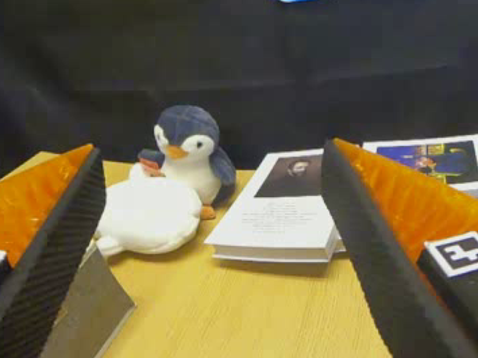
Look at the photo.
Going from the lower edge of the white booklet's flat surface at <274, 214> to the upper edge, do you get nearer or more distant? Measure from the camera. more distant
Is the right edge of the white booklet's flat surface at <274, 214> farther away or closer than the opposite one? closer
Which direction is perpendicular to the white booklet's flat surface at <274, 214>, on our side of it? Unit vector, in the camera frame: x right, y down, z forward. [-0.28, -0.80, -0.53]
